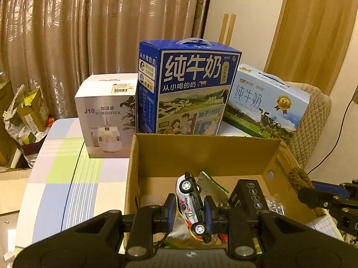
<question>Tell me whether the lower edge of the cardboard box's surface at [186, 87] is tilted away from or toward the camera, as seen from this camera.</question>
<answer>away</answer>
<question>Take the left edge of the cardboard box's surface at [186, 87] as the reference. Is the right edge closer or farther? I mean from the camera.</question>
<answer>farther</answer>
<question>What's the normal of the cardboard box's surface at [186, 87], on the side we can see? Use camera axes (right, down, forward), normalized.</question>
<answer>[0.54, 0.55, -0.63]</answer>
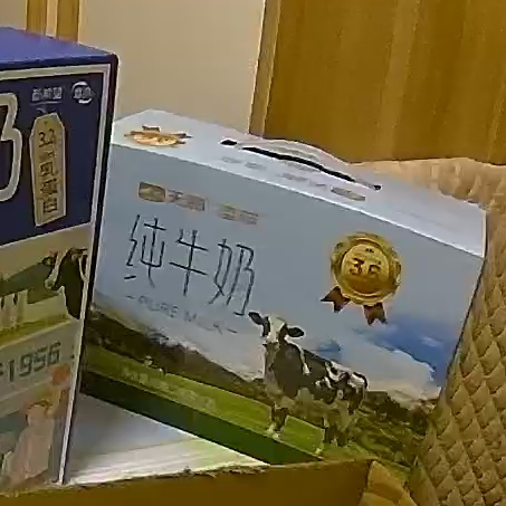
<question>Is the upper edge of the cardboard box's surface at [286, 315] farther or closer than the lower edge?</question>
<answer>closer</answer>
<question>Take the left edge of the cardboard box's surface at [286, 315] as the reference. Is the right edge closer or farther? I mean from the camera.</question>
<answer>closer</answer>
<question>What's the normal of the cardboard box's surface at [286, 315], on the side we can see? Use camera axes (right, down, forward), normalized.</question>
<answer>[-0.26, 0.27, -0.93]</answer>
